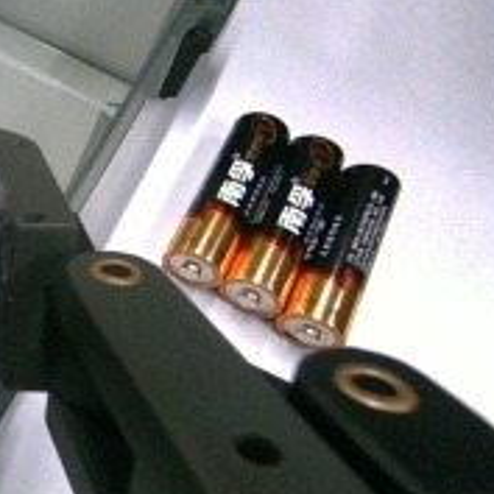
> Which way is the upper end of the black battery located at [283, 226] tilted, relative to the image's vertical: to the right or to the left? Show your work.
Ends: upper [323, 137]; lower [245, 310]
Result: Right.
